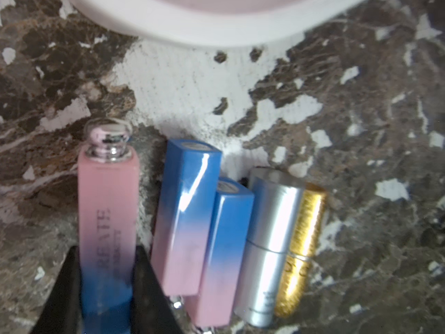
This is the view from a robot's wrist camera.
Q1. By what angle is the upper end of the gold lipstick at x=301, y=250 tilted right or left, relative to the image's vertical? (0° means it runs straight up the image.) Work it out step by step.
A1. Ends: upper x=318, y=185; lower x=283, y=320
Result: Right by 14 deg.

